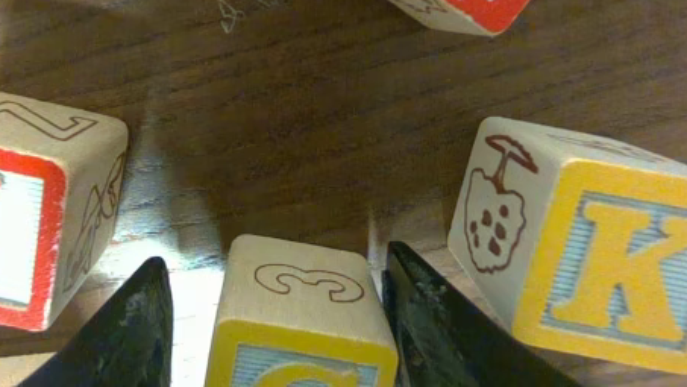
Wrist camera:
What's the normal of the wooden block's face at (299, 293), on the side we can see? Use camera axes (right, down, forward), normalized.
(0.19, -0.93, -0.32)
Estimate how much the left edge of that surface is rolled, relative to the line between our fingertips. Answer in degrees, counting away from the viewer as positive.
-8
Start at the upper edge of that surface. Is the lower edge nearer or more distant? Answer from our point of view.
Nearer
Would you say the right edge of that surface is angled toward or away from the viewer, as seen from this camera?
Away
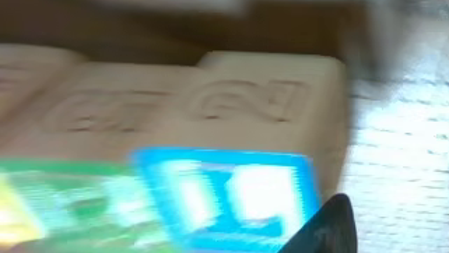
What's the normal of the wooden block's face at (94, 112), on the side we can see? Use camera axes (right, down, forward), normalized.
(-0.26, -0.70, -0.66)
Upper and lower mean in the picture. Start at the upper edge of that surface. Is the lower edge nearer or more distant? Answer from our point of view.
Nearer
